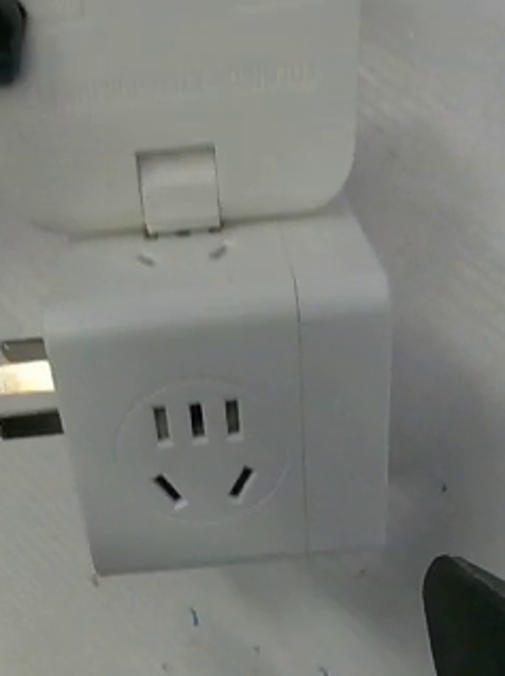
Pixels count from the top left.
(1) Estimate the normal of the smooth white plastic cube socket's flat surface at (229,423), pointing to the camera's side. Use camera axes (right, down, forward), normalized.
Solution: (0.07, 0.38, -0.92)
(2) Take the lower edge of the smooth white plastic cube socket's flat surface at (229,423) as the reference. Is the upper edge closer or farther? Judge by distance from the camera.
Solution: Closer.
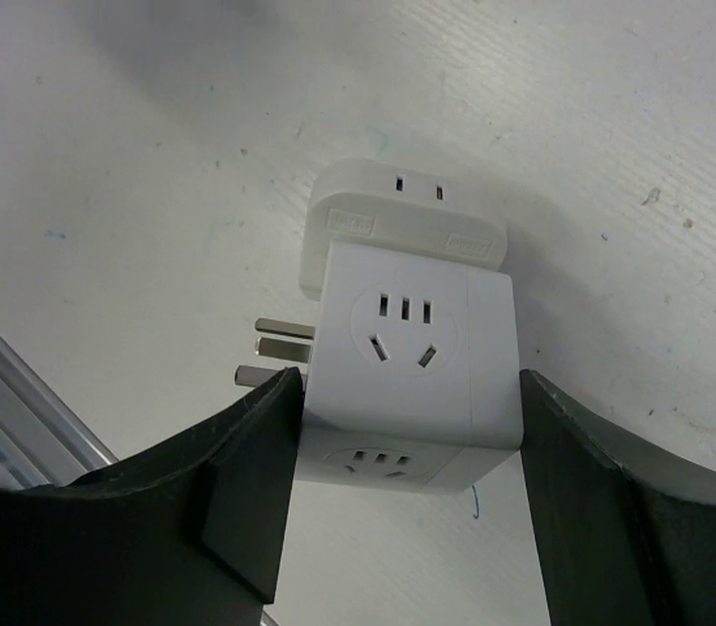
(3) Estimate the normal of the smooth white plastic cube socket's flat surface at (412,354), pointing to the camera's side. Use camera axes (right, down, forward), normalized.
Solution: (0.16, -0.50, -0.85)
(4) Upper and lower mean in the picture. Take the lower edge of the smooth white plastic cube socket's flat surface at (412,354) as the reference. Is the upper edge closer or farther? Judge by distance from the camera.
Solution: Farther.
